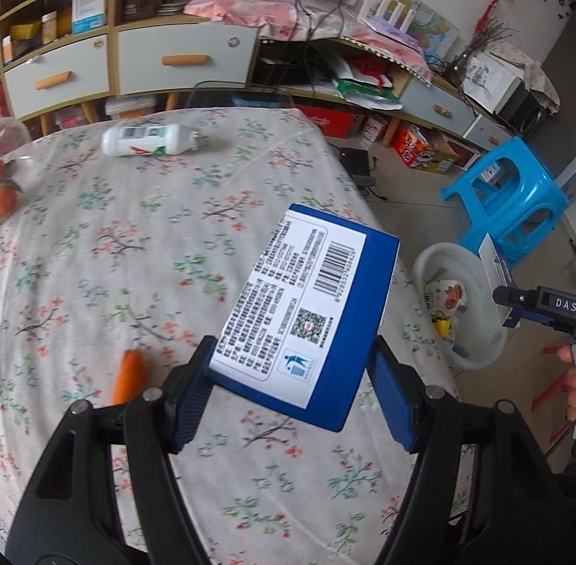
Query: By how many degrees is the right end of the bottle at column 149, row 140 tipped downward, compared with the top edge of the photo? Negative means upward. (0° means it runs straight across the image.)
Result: -2
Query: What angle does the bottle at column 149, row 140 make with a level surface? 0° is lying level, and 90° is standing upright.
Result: 3°.
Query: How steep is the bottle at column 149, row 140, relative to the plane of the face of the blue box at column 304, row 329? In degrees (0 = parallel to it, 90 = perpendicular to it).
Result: 19°.
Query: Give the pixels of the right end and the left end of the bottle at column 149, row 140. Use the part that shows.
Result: column 198, row 140 and column 101, row 143
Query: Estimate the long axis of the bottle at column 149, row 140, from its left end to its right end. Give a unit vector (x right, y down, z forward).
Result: x=0.94, y=-0.03, z=0.33
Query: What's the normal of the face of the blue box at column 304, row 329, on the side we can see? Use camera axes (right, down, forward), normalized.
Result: x=-0.04, y=-0.37, z=-0.93
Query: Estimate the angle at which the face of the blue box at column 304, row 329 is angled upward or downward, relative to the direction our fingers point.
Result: Upward by 39°.
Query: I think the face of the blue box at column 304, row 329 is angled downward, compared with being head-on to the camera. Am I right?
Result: Nope.
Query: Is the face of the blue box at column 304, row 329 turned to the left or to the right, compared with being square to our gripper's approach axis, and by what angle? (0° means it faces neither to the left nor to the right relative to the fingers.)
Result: To the left by 3°.
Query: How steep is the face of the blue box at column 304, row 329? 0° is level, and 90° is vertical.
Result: 17°.
